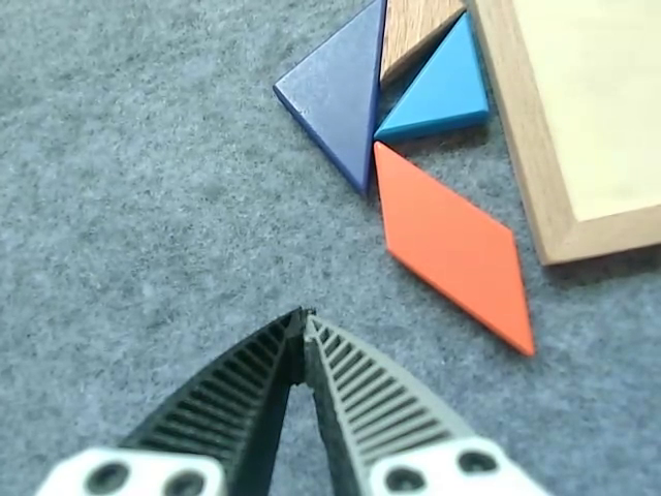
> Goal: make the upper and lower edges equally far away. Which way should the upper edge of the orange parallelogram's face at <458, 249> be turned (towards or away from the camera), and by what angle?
Turn it towards the camera by 8°.
